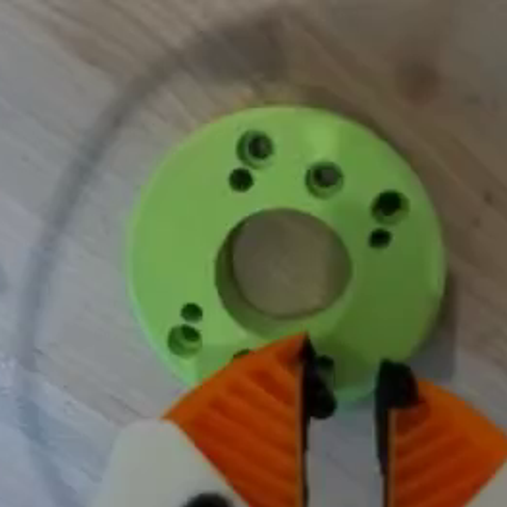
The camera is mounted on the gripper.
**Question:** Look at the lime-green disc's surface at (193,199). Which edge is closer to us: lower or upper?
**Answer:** upper

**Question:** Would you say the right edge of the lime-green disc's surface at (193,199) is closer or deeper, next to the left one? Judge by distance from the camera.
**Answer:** closer

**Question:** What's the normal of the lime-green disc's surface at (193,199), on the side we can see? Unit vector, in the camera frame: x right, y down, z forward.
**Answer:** [-0.12, 0.24, -0.96]

